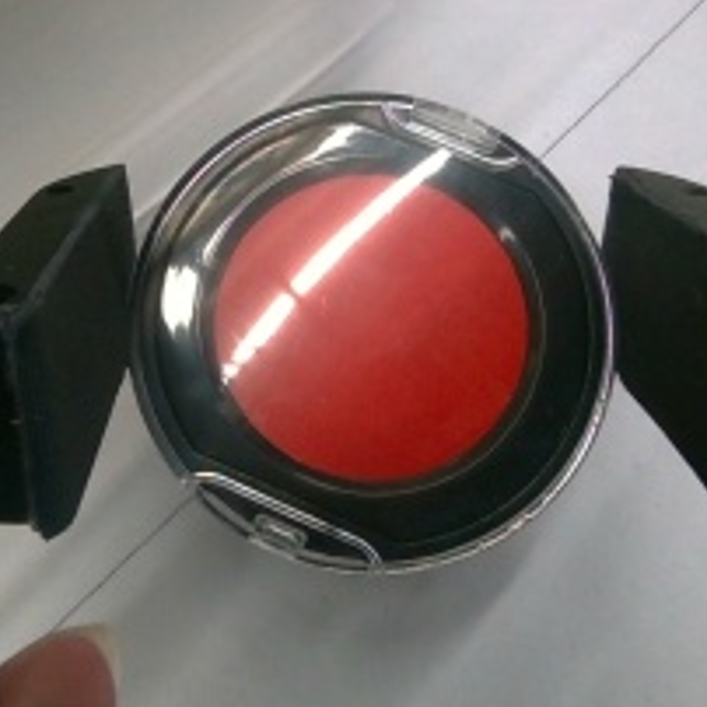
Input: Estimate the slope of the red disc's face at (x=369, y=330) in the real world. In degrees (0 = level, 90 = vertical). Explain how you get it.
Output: Normal (right, down, forward): [0.03, -0.16, -0.99]
Up: [0.07, -0.25, -0.96]
Result: 6°.
